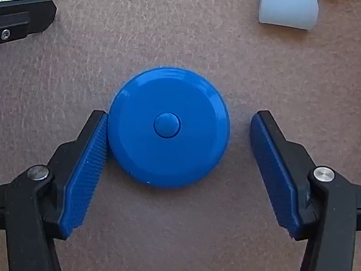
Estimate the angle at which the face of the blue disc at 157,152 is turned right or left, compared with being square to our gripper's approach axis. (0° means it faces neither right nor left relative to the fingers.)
3° left
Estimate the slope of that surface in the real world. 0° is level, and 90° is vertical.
7°
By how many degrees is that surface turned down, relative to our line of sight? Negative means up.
6
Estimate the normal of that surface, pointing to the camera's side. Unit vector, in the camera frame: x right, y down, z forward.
x=-0.04, y=0.05, z=-1.00
